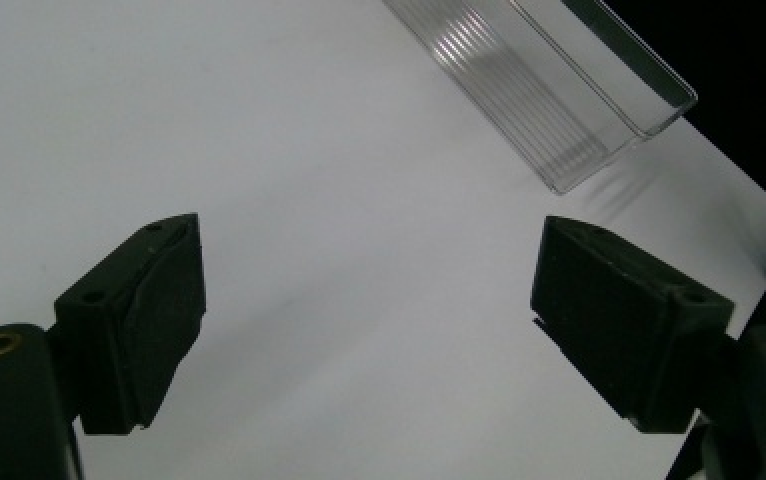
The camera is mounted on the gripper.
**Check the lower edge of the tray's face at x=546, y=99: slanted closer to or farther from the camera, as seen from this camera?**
Farther

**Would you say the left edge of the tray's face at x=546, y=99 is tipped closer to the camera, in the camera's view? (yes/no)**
No

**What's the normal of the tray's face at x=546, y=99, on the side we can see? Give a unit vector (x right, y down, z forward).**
[-0.83, 0.44, -0.35]

